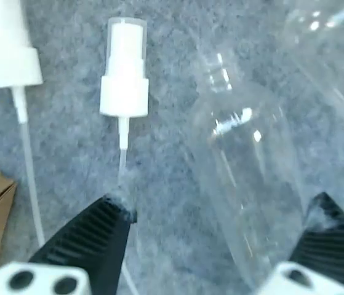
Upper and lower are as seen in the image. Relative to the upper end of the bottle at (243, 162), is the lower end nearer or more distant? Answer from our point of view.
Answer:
More distant
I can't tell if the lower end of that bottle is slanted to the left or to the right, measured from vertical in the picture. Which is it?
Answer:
Right
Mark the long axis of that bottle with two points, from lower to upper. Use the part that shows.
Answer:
(271, 286) and (219, 49)
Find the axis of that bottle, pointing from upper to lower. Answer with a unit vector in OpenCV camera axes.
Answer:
[0.26, 0.92, 0.28]
